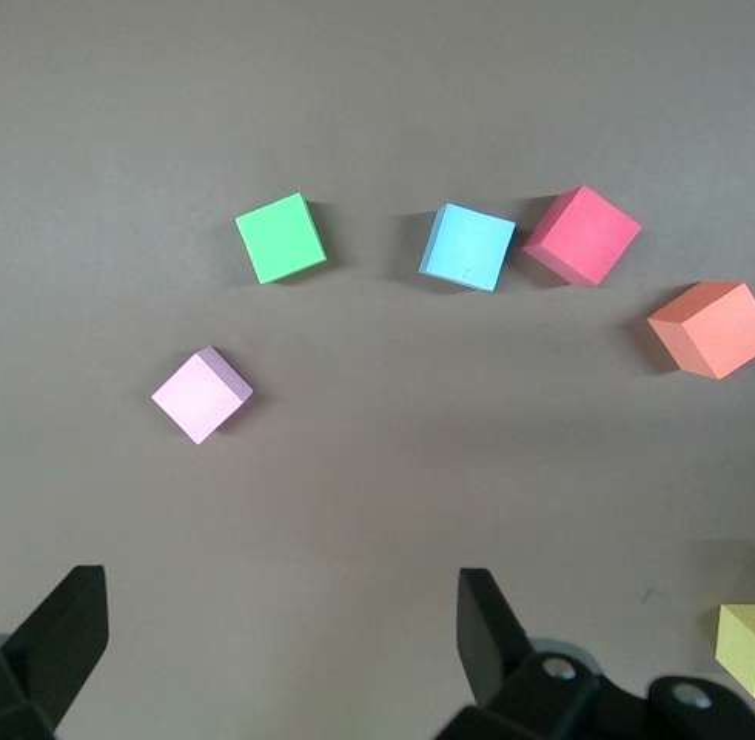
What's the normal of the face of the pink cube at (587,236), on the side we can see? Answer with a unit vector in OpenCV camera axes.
(0.05, 0.15, -0.99)
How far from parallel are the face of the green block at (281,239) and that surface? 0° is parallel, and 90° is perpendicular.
1 deg
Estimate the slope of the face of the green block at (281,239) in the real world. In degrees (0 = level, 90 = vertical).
1 deg
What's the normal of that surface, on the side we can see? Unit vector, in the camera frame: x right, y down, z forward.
(0.06, 0.16, -0.99)
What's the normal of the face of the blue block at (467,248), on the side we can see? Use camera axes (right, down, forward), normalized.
(0.04, 0.16, -0.99)
